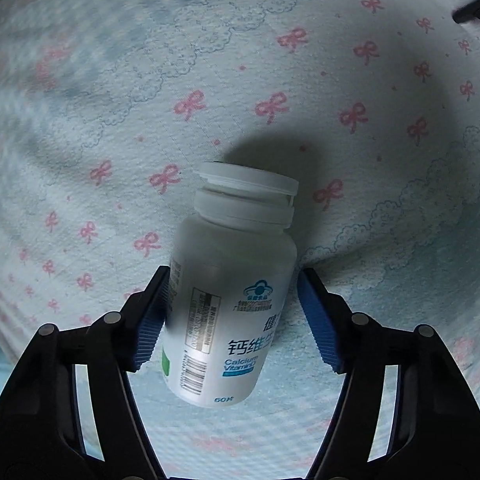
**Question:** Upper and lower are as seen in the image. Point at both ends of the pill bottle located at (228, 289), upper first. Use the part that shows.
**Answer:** (247, 166) and (209, 408)

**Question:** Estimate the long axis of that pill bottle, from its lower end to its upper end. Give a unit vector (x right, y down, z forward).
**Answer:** (0.15, -0.98, -0.14)

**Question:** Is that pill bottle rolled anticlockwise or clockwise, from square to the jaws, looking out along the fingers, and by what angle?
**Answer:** clockwise by 9°

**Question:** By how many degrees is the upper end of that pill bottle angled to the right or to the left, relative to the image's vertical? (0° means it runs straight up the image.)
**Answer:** to the right by 9°

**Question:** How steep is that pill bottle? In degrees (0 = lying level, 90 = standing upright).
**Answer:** 8°

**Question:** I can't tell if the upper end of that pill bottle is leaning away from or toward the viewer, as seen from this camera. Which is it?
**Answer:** toward the viewer

